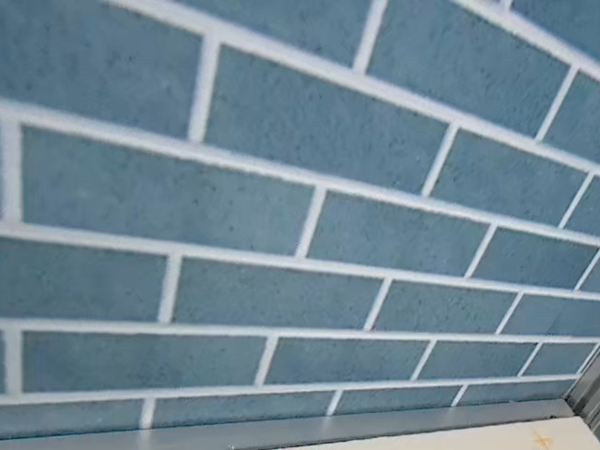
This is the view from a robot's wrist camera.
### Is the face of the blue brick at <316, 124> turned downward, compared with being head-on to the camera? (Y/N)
Y

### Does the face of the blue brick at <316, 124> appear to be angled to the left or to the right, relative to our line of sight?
To the right

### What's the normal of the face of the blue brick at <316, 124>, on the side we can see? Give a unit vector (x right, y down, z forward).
(0.41, 0.57, -0.71)

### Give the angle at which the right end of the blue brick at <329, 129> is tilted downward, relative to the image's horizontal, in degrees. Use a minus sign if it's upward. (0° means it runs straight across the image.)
19

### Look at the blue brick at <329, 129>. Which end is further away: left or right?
The right end

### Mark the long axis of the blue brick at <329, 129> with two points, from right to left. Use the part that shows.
<439, 167> and <205, 88>

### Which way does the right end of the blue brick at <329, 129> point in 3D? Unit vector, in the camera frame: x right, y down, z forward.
(0.83, 0.09, 0.55)

